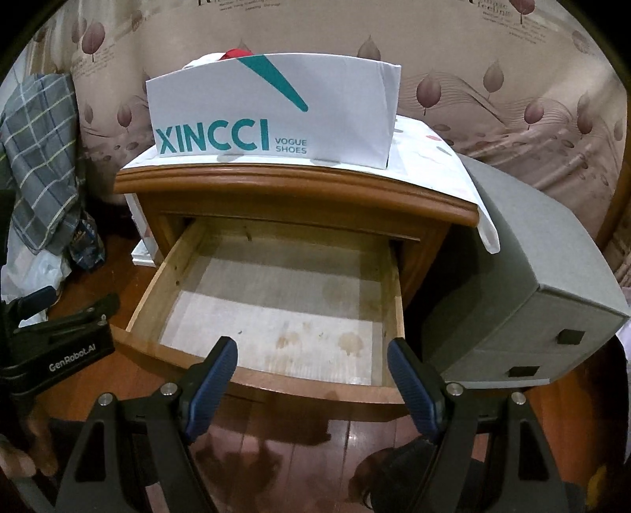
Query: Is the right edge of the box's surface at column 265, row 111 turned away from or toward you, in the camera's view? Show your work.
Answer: Normal (right, down, forward): x=-0.20, y=0.70, z=-0.69
Result: Toward.
